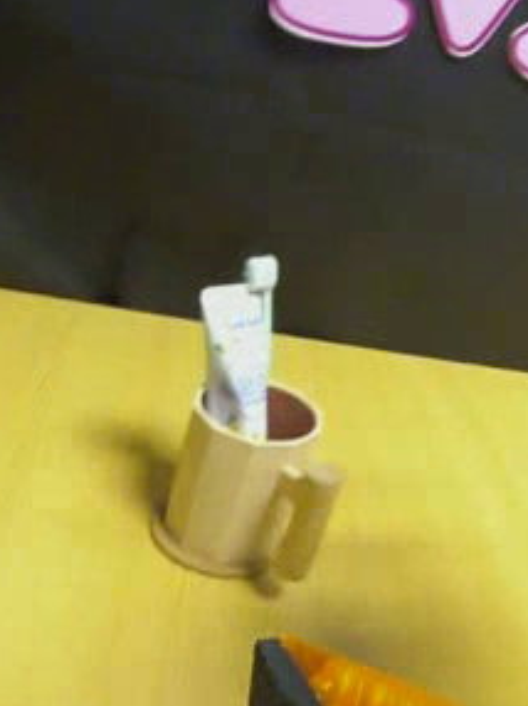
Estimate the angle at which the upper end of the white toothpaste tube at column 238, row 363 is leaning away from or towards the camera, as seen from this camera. towards the camera by 17 degrees
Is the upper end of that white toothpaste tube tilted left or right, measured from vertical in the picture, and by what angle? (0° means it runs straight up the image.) left by 2 degrees
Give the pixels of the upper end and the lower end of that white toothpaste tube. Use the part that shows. column 234, row 285 and column 240, row 441
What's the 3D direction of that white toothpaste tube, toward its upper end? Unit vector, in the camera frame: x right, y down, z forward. (-0.03, -0.96, -0.28)
